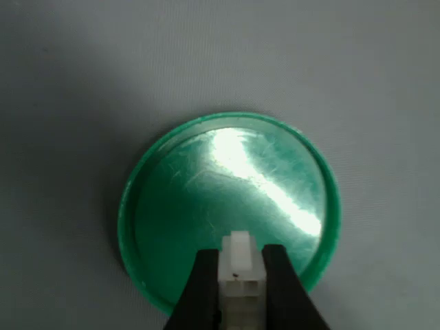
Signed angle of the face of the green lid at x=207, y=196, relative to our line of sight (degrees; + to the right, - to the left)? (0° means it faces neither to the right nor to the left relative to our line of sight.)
6

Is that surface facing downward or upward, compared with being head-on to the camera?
downward

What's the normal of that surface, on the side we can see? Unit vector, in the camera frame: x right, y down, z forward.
(0.12, 0.21, -0.97)

